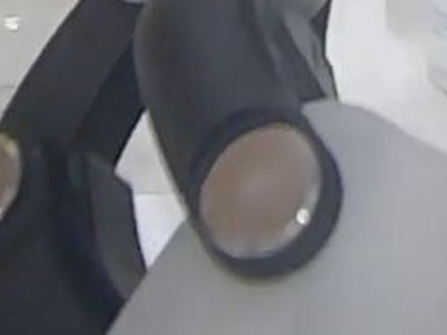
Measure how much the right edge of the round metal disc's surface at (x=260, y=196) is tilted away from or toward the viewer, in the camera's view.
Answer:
toward by 20 degrees
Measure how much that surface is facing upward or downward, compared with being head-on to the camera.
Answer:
up by 26 degrees
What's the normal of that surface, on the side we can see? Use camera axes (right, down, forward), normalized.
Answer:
x=-0.33, y=-0.44, z=-0.83
